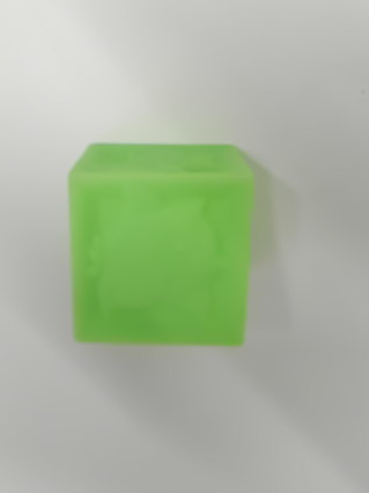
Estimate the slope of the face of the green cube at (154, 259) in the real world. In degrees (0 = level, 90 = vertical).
0°
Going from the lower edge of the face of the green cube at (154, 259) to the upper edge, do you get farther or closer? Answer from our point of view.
closer
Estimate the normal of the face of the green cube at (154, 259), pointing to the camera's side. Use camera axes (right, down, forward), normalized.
x=0.03, y=0.30, z=-0.95
